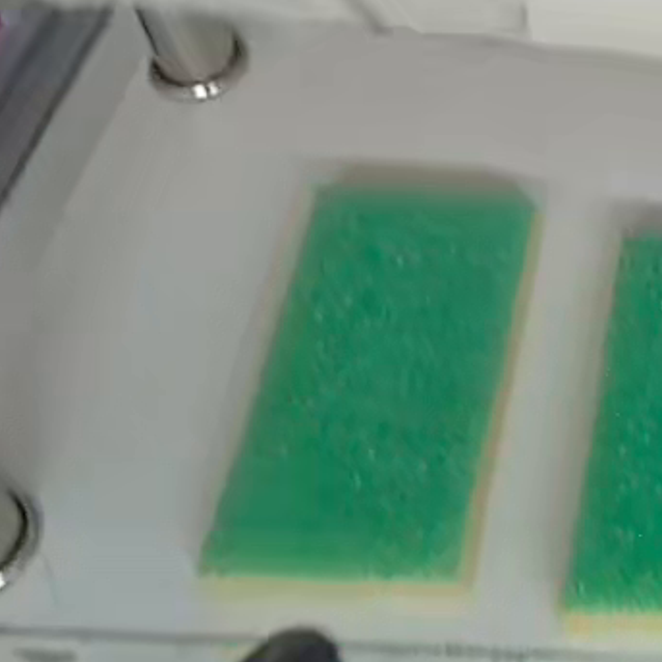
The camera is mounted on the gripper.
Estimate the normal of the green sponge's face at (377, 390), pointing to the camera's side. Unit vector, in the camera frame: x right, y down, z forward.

(-0.16, -0.46, -0.88)

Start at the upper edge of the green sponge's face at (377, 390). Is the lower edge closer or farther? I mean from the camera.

closer

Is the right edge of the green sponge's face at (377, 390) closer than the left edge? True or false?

true

